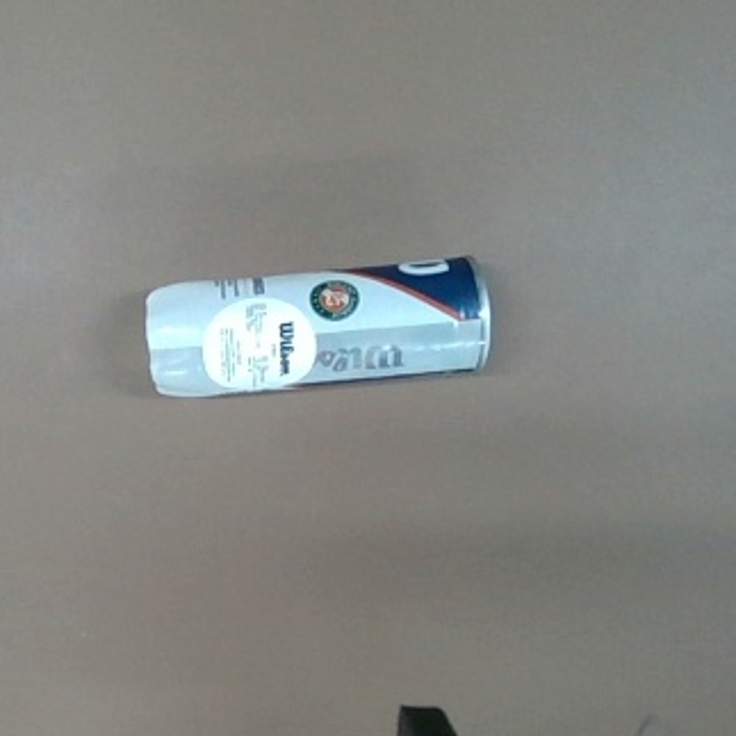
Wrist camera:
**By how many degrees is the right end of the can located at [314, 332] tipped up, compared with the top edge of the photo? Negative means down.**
7

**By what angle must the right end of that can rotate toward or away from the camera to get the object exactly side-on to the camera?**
Turn it toward the camera by 6 deg.

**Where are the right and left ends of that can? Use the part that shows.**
[489, 312] and [148, 351]

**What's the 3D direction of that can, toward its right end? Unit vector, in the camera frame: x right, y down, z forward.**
[0.98, -0.11, 0.16]

